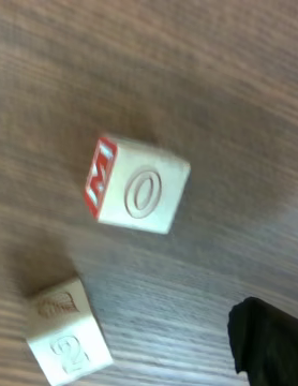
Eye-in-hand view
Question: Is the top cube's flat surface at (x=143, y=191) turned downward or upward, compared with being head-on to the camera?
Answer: Down.

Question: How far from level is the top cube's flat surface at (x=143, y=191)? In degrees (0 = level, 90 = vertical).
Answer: 3°.

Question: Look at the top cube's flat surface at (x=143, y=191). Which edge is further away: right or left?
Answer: Right.

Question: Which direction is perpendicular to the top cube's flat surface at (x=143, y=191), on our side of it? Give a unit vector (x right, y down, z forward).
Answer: x=0.31, y=0.27, z=-0.91

